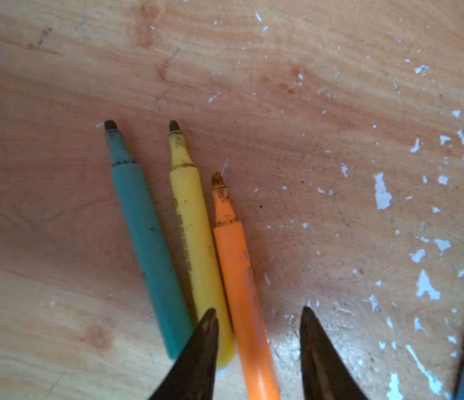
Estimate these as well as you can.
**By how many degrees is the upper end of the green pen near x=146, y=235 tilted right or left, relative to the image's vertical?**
left by 18 degrees

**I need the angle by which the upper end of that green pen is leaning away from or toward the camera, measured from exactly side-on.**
away by 3 degrees

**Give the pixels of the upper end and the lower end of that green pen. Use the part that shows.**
x=110, y=120 and x=184, y=352

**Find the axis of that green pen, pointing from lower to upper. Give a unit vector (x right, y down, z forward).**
[-0.34, -0.94, 0.06]

